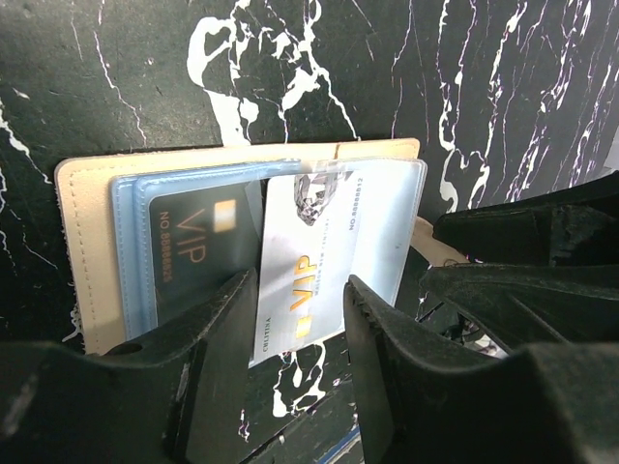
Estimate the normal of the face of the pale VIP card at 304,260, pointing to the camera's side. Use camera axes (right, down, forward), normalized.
x=0.60, y=0.38, z=-0.71
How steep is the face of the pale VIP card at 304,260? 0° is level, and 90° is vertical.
4 degrees
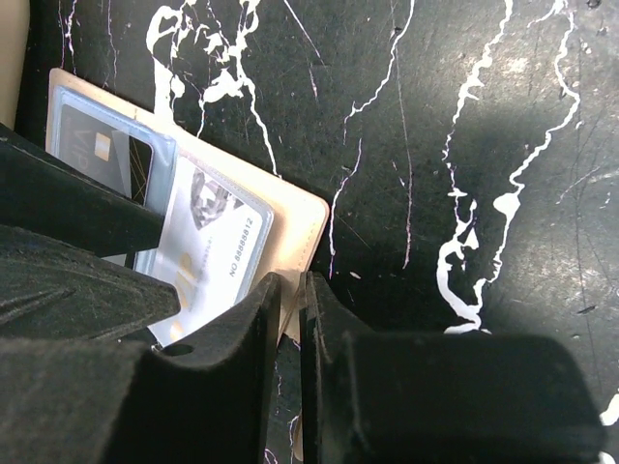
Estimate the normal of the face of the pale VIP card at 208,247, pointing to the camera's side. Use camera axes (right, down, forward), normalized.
x=-0.53, y=0.12, z=-0.84
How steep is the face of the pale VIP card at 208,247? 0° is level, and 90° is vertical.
9 degrees
